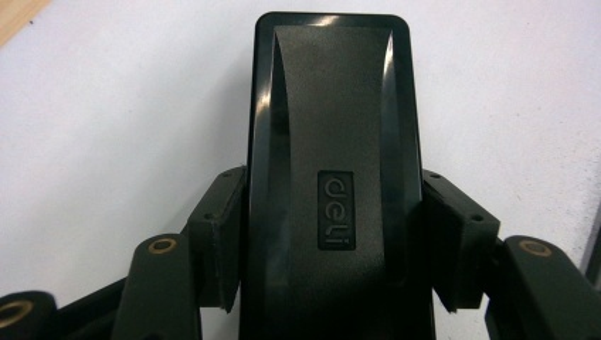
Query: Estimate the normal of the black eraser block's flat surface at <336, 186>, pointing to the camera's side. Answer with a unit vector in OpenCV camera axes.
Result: [0.05, -0.20, -0.98]
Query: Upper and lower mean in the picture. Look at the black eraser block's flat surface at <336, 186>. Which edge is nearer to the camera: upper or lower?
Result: lower
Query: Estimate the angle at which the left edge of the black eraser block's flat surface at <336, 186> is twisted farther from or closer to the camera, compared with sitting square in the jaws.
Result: closer by 3°
